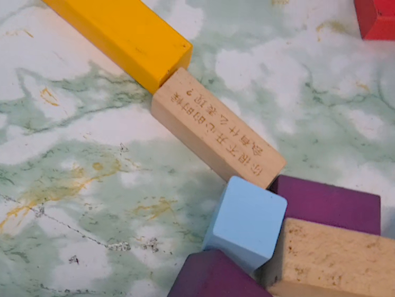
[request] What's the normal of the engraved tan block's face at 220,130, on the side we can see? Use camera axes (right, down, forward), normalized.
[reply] x=0.19, y=-0.50, z=-0.85
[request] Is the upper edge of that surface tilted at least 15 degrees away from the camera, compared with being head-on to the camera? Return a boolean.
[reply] True
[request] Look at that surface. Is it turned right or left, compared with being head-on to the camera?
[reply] Right.
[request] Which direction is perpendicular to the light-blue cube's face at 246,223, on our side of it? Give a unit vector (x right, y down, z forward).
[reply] x=0.19, y=-0.50, z=-0.85
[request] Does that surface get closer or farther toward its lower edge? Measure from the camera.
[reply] Closer.
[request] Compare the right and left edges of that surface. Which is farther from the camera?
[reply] Right.
